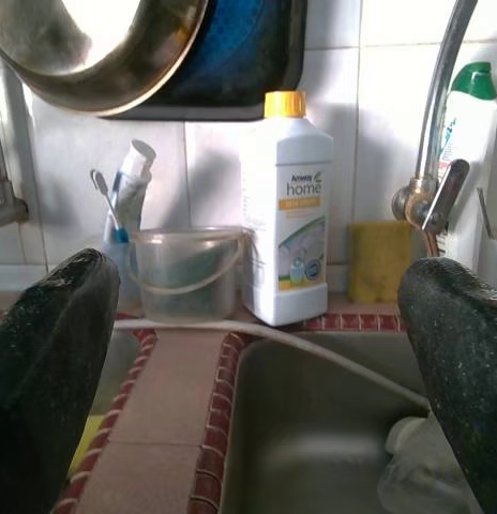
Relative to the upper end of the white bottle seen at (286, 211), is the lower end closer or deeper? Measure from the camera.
Deeper

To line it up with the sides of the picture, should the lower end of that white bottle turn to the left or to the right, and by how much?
Turn it right by 1 deg

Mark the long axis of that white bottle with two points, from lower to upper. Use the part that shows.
(283, 325) and (288, 91)

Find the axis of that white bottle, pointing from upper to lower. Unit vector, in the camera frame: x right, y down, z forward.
x=0.00, y=0.97, z=0.24

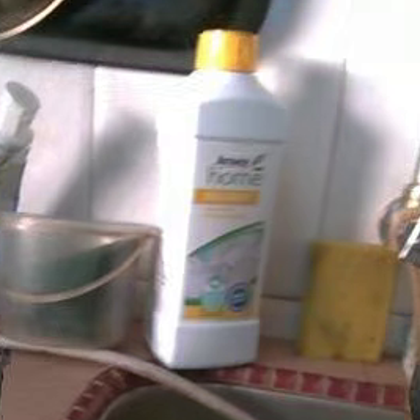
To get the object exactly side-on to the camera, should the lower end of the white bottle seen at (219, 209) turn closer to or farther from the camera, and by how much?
Turn it closer to the camera by 7 deg

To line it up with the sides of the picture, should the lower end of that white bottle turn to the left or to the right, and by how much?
Turn it right by 6 deg

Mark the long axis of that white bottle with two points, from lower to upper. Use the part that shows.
(203, 370) and (237, 31)

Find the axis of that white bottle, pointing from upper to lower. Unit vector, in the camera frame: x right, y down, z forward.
x=-0.09, y=0.99, z=0.12

